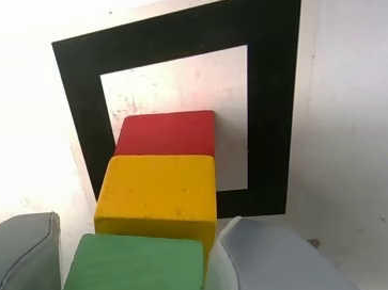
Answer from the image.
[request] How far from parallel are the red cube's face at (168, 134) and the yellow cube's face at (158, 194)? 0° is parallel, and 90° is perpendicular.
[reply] 3 degrees
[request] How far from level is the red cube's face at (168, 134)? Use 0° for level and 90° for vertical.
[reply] 90 degrees
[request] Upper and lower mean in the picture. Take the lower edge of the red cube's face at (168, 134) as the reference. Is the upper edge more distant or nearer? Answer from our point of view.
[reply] More distant
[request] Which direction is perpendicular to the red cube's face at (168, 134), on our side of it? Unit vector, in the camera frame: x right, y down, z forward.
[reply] (0.00, -0.87, -0.49)
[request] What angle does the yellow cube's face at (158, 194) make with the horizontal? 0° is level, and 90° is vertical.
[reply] 88 degrees
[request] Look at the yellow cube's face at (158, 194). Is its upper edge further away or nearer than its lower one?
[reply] Further away
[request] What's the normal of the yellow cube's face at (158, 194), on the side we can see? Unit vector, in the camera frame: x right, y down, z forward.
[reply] (0.03, -0.85, -0.52)
